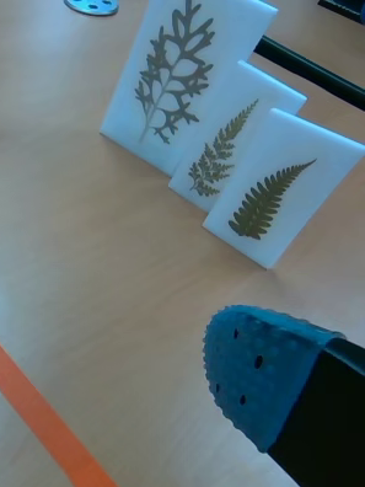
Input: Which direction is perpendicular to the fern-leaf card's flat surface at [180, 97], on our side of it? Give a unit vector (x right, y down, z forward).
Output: [-0.41, 0.29, -0.86]
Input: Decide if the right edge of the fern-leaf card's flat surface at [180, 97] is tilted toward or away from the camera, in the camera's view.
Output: toward the camera
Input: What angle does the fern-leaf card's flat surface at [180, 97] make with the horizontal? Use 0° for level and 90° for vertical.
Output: 78 degrees
